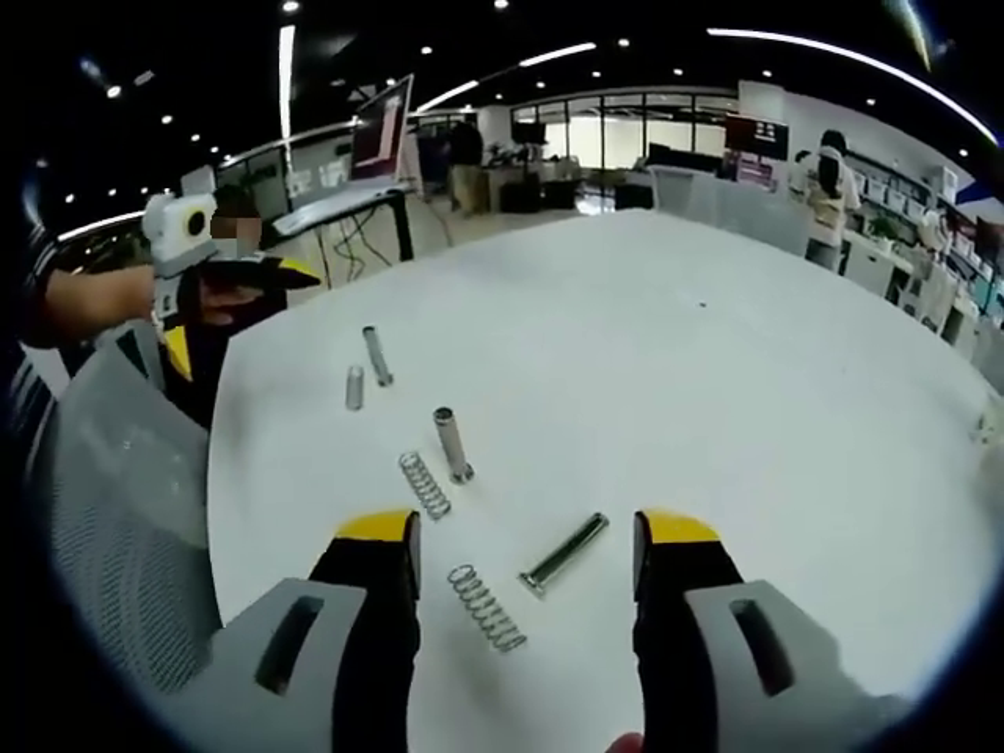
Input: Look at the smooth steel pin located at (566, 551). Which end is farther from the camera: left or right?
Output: Right
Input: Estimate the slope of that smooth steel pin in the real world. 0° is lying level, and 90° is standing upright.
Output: 3°
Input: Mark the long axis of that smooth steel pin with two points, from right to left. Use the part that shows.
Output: (604, 514) and (527, 585)
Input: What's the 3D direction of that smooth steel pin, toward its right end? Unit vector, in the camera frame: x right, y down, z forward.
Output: x=0.77, y=-0.48, z=0.43
